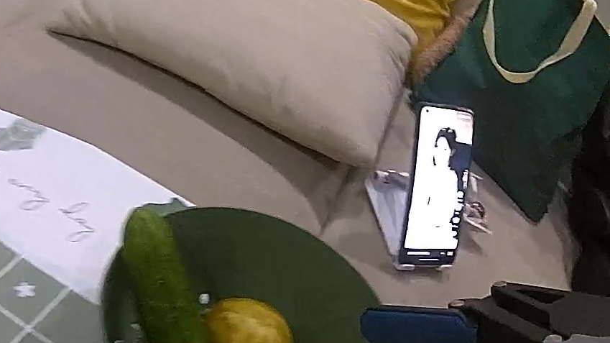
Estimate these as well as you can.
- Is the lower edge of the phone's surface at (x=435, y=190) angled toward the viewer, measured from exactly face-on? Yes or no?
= no
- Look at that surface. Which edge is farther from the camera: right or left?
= the right edge
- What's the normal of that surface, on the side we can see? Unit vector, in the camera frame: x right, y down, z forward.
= (0.33, 0.18, -0.92)
